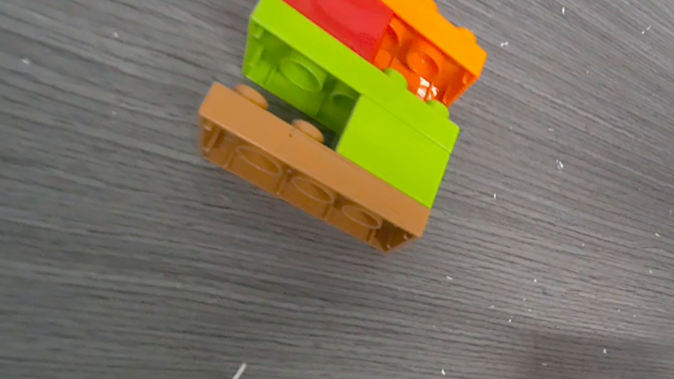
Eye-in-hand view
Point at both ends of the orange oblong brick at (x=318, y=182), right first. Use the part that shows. (x=418, y=241) and (x=198, y=110)
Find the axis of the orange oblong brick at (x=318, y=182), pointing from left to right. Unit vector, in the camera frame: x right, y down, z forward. x=0.87, y=0.48, z=0.10
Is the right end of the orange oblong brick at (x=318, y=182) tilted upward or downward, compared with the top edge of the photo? Down.
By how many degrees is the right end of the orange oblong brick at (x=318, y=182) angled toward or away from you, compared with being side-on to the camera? 4° away.
